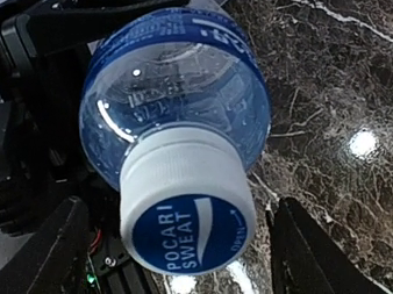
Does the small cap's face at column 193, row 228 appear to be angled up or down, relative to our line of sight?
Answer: Down
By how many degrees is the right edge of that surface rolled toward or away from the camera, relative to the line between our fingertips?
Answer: Away by 2°
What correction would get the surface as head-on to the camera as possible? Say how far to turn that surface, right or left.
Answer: Turn it left by 4°
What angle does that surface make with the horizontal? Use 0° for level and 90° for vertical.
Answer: 64°
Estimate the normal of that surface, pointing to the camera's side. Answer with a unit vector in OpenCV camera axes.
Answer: x=0.06, y=0.55, z=-0.83
